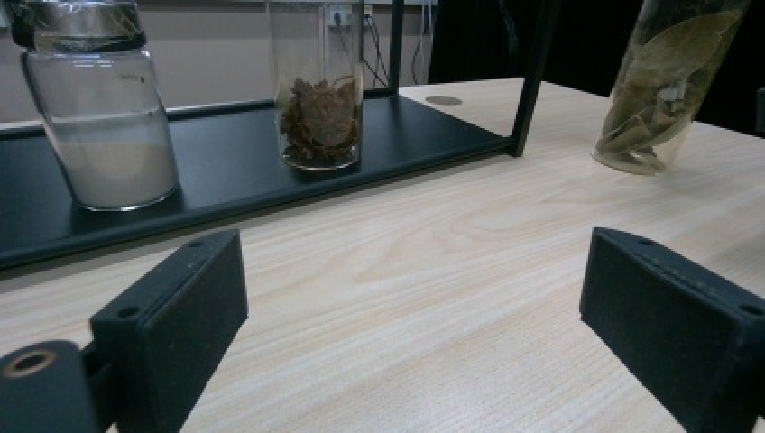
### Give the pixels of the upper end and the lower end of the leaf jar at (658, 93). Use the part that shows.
(692, 0) and (630, 172)

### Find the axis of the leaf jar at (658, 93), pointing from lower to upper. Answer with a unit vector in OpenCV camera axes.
[0.05, -0.89, -0.46]

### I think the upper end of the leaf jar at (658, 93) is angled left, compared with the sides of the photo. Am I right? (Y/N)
N

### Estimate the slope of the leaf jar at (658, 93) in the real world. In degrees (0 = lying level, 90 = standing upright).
87°.

